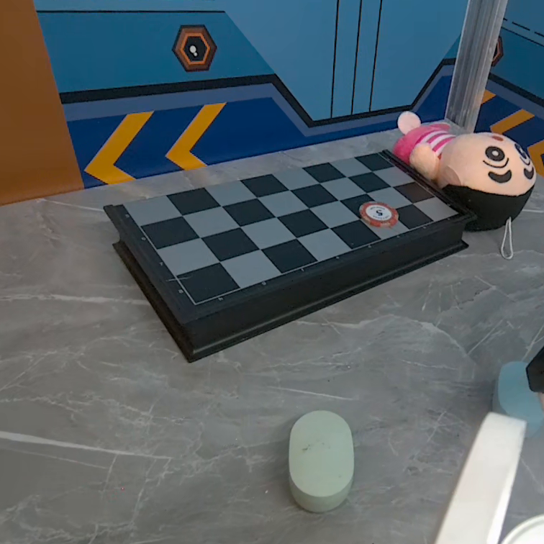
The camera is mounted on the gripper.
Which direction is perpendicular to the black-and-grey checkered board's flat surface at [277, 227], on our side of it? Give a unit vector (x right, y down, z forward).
x=0.00, y=-0.79, z=-0.61

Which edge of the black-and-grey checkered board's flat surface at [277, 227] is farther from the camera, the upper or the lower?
upper

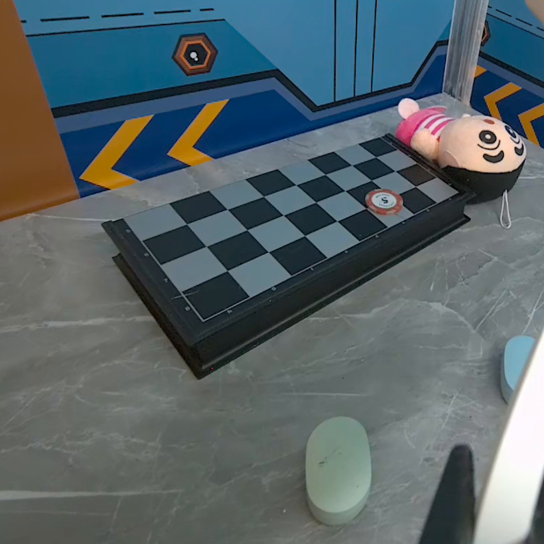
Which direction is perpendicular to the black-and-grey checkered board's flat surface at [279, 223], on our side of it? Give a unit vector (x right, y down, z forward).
x=-0.07, y=-0.72, z=-0.69

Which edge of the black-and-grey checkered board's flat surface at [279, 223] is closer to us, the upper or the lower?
lower

